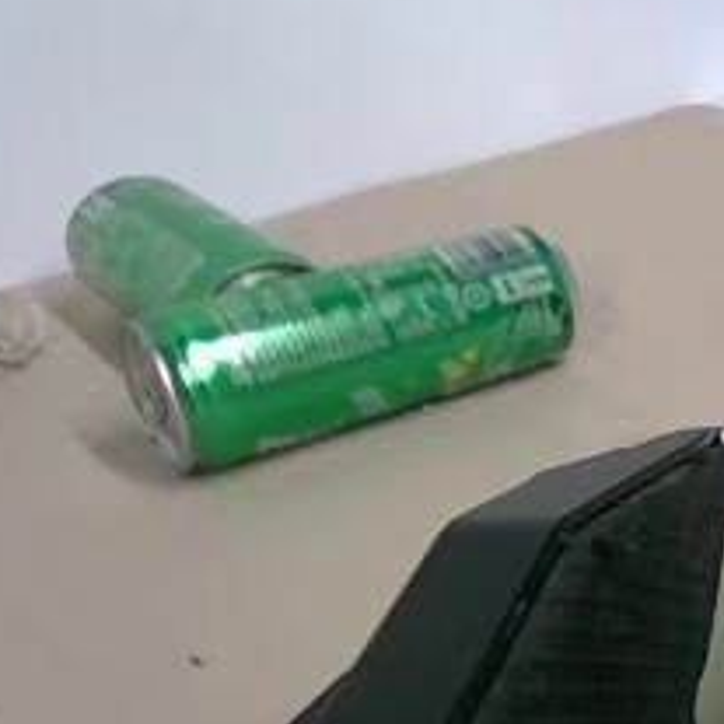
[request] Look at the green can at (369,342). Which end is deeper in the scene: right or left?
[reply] the right end
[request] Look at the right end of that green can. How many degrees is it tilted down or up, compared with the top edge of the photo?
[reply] 15° up
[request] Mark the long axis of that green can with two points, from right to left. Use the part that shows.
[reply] (575,286) and (136,406)
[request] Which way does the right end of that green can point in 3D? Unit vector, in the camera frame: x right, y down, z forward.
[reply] [0.90, -0.29, 0.33]
